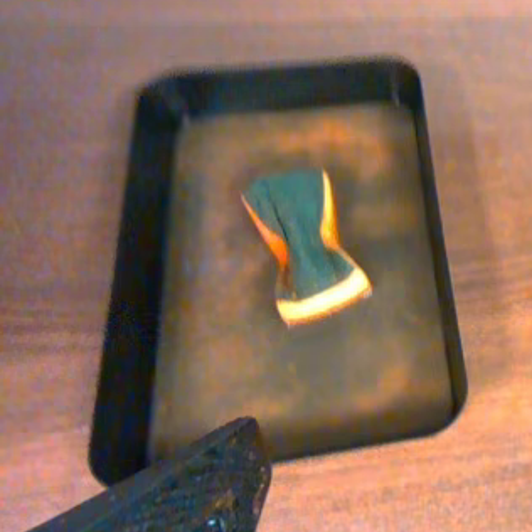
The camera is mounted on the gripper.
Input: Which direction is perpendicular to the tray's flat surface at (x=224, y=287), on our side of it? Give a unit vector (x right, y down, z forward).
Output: x=-0.28, y=-0.42, z=-0.86
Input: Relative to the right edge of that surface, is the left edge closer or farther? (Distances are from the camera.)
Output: Farther.
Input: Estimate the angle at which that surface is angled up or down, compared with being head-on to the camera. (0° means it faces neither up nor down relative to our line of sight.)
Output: 24° up.
